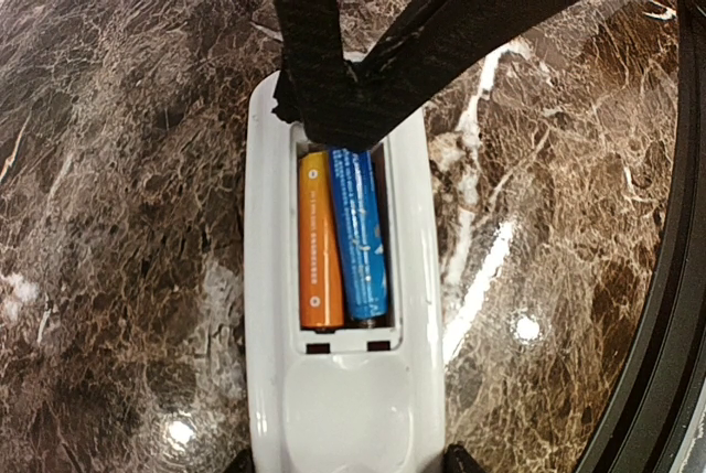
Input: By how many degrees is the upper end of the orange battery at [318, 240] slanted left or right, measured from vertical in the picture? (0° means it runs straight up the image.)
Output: Left by 3 deg
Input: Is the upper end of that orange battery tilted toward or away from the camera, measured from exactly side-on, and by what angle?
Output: Away from the camera by 12 deg
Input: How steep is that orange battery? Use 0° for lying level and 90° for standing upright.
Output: 1 deg
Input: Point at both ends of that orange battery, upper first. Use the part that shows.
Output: [313, 152] and [324, 328]
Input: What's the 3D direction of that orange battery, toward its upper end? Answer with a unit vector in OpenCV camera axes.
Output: x=-0.08, y=-0.98, z=0.20
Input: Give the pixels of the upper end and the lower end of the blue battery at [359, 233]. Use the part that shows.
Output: [346, 147] and [370, 319]
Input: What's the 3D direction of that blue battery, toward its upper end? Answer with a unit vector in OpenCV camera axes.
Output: x=-0.14, y=-0.98, z=0.14
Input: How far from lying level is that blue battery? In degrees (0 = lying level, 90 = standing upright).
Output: 4 deg
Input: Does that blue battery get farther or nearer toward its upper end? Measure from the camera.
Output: Farther
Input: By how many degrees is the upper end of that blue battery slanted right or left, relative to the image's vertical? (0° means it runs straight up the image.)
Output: Left by 8 deg
